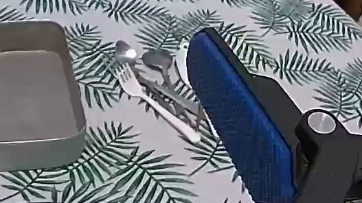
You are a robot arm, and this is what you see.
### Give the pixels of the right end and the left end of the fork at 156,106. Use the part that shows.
199,142 and 112,69

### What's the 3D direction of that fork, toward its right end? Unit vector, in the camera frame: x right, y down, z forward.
[0.72, 0.59, -0.38]

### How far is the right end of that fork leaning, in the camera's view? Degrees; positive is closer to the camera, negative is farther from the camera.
25

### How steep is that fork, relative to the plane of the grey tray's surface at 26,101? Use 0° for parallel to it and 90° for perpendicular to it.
2 degrees.

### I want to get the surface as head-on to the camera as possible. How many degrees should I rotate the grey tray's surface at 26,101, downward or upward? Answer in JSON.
{"turn": "down", "degrees": 42}

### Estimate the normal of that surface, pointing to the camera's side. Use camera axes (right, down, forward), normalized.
[0.21, -0.67, -0.71]

